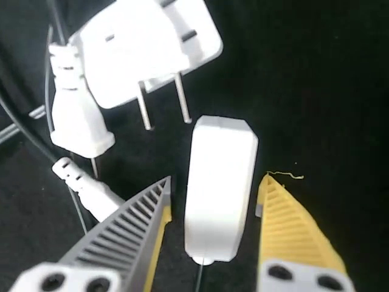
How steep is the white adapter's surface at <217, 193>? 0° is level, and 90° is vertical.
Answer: 4°
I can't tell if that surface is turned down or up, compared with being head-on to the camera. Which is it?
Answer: Down
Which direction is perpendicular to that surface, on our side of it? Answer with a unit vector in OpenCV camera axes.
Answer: [-0.09, 0.24, -0.97]
